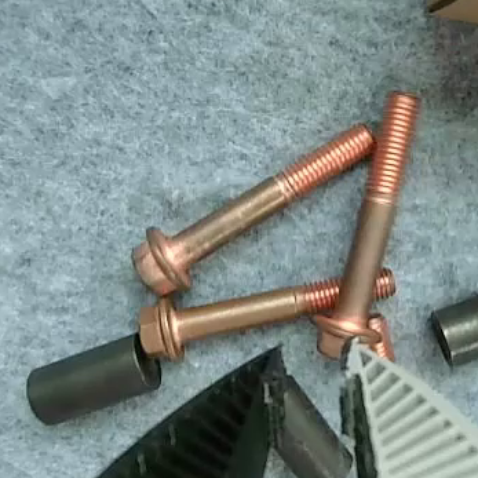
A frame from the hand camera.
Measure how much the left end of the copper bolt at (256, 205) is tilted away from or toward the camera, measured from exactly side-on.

Away by 1 degree

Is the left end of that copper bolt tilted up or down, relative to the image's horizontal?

Down

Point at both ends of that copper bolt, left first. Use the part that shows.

(139, 275) and (372, 135)

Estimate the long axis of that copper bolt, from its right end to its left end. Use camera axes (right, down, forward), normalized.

[-0.85, 0.52, 0.08]

